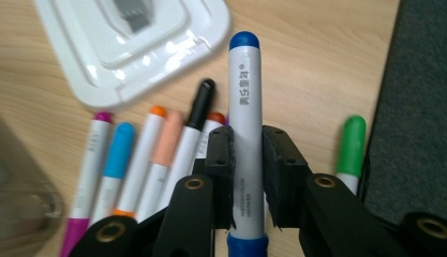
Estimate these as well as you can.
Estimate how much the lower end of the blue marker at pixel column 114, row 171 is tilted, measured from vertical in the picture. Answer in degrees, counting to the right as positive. -16
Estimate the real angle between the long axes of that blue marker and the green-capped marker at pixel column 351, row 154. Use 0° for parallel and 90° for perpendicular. 3°.
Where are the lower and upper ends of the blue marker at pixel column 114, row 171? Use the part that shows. column 98, row 226 and column 128, row 123
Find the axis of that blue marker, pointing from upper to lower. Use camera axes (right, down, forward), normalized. [-0.18, 0.96, -0.24]
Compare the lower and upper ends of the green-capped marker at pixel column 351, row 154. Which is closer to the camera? The lower end.
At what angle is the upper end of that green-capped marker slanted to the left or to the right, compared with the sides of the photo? 6° to the right.
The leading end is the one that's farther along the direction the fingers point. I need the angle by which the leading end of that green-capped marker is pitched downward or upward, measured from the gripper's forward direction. 60° upward.
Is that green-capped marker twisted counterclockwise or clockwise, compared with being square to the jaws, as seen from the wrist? Clockwise.
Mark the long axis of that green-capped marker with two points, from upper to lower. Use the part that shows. column 355, row 115 and column 346, row 192
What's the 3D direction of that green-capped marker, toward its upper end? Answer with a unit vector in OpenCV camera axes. [0.22, -0.96, 0.20]
